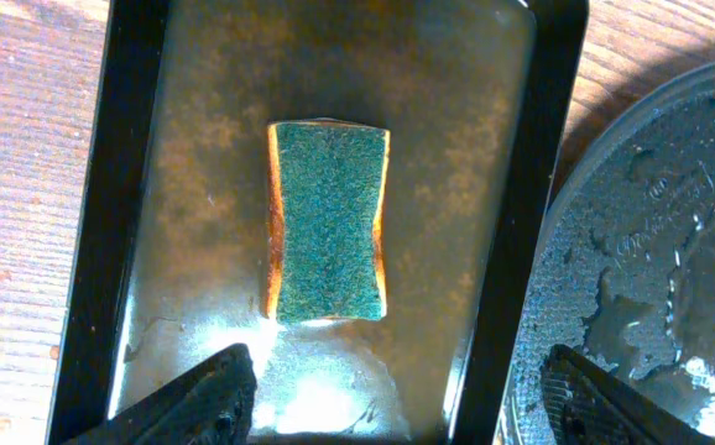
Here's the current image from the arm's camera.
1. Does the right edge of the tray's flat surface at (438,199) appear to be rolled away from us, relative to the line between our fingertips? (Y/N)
Y
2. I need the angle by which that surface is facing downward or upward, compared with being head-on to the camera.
3° downward.
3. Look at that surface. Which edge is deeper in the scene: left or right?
The right edge.
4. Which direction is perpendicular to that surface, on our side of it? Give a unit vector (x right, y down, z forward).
x=0.14, y=0.11, z=-0.98
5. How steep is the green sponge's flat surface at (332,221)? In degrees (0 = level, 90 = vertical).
1°.
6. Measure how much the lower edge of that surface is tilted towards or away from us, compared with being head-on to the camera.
6° away from us.
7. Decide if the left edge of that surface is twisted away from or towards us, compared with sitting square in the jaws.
Towards us.
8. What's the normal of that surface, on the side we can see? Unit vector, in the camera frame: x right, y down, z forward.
x=0.13, y=0.11, z=-0.99
